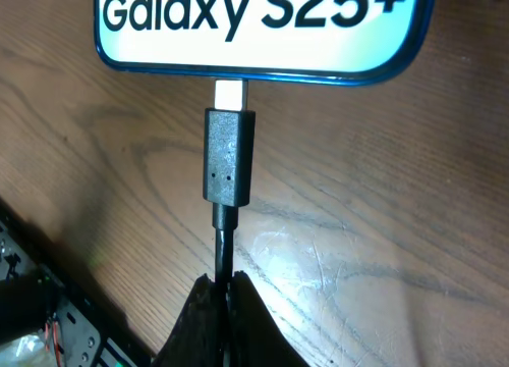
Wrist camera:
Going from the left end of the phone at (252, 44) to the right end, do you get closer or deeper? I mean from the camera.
Closer.
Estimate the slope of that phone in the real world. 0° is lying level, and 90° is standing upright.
7 degrees.
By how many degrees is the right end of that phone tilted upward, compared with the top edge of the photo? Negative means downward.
-2
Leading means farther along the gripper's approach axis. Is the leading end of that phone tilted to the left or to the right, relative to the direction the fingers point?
Left.
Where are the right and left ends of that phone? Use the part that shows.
(422, 52) and (94, 38)
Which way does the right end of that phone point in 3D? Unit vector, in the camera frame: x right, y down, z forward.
x=0.94, y=0.20, z=-0.27
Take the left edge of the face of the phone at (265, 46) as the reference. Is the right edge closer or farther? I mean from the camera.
Closer.
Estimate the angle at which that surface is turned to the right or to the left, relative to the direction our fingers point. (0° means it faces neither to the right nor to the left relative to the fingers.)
Left by 25 degrees.
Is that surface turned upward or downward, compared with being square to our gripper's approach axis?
Up.
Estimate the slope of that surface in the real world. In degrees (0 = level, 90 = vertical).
12 degrees.
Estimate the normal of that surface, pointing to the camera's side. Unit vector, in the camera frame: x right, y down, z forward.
x=-0.31, y=0.19, z=-0.93
